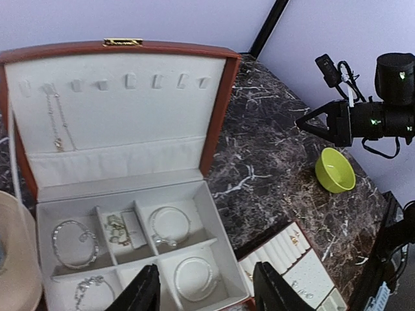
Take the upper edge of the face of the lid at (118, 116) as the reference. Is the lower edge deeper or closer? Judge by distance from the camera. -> deeper
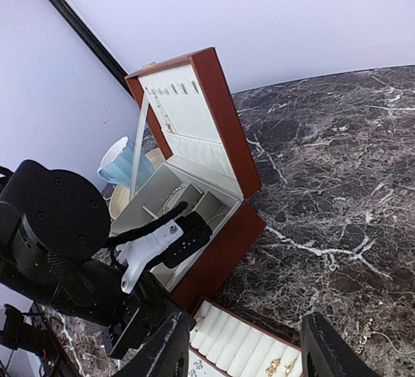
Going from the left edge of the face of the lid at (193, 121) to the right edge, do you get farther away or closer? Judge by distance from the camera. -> closer
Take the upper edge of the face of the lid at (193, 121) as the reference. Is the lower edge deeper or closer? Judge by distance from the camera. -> deeper
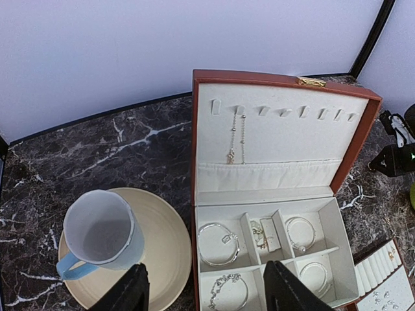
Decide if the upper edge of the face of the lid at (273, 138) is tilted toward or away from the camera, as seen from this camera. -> toward
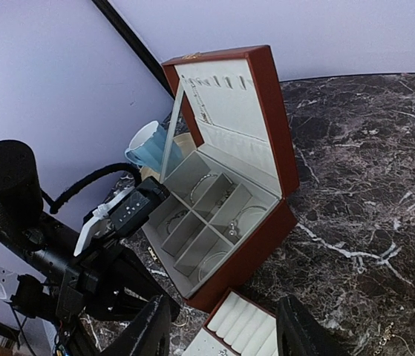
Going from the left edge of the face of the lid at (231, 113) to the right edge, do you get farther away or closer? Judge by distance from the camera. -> closer
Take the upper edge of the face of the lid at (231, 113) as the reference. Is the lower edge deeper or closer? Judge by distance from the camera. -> deeper
